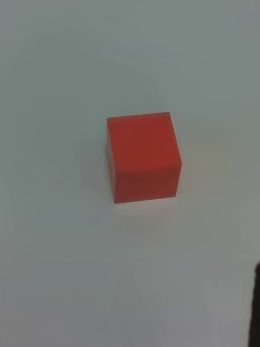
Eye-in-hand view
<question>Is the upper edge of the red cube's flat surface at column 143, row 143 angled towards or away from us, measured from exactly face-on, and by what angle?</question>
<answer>34° away from us</answer>
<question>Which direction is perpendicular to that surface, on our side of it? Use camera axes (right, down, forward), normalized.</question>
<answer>x=-0.01, y=-0.53, z=-0.85</answer>
